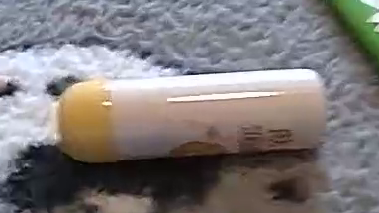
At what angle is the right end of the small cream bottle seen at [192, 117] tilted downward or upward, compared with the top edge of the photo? 5° upward
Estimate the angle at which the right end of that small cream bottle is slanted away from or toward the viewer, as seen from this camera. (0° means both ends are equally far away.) 0°
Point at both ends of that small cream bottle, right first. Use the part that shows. [324, 105] and [58, 130]
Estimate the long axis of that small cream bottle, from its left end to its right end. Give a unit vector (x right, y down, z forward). [1.00, -0.10, -0.01]
